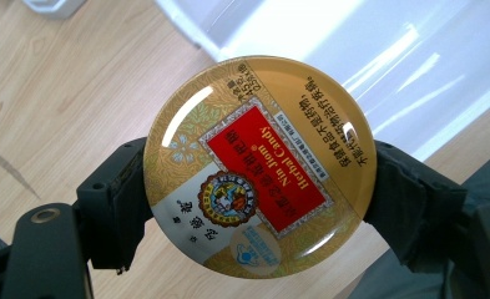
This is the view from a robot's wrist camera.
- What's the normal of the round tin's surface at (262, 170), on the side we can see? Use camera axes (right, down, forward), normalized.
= [0.05, 0.21, -0.98]
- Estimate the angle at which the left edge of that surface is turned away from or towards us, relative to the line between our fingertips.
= 1 deg away from us
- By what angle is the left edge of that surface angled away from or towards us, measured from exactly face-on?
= 6 deg towards us
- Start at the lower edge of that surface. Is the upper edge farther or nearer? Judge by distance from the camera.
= Nearer
